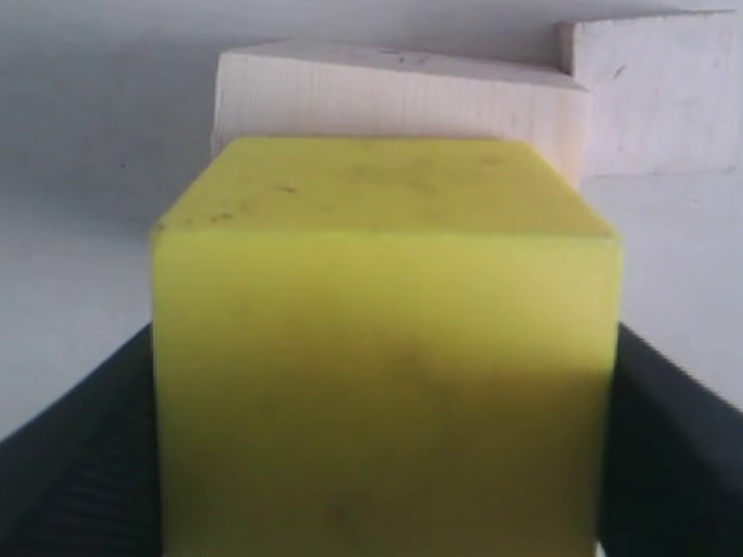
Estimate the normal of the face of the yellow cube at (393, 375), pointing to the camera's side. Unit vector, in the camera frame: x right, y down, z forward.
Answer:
(0.00, 0.33, -0.94)
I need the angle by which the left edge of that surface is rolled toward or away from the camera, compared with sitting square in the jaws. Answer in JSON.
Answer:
{"direction": "away", "degrees": 1}
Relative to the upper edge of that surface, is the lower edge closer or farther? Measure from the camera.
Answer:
farther
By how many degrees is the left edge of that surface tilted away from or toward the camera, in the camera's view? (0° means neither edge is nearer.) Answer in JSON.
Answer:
{"direction": "toward", "degrees": 2}
